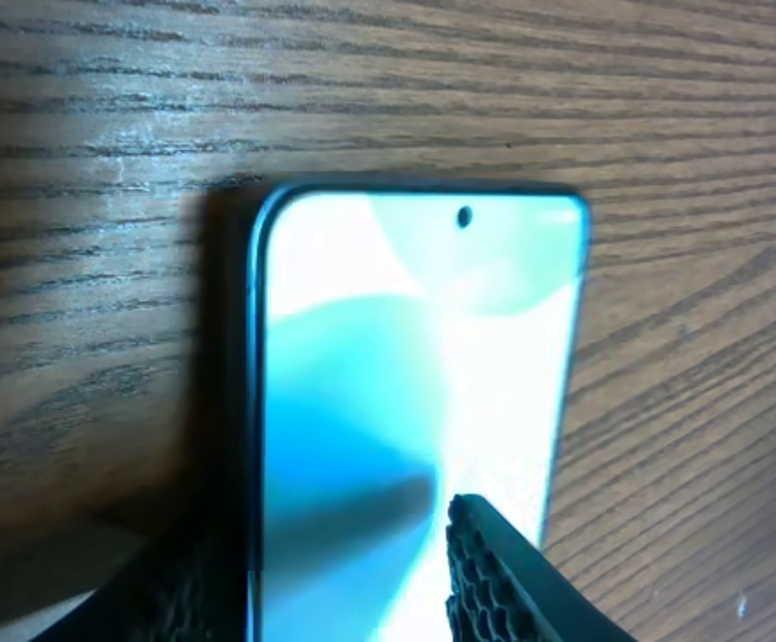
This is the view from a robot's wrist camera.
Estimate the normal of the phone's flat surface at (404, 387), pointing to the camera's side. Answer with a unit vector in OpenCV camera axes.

x=0.59, y=0.19, z=-0.79

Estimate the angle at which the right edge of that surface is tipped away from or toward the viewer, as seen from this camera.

away by 39 degrees

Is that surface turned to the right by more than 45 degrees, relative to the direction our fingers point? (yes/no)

no

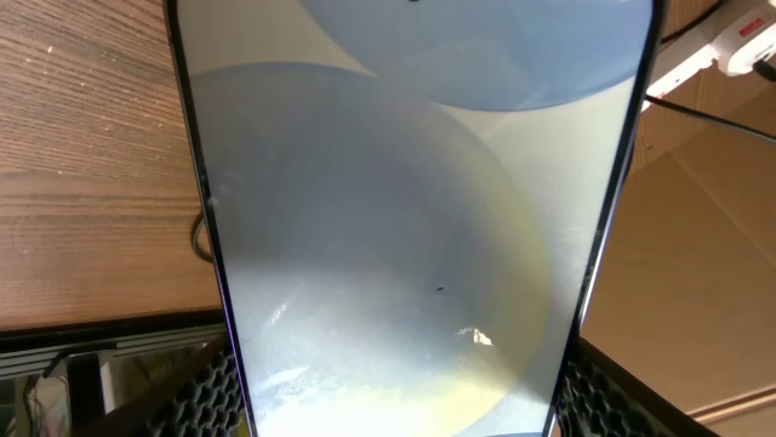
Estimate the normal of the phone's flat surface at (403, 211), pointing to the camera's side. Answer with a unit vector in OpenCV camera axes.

x=-0.01, y=0.41, z=-0.91

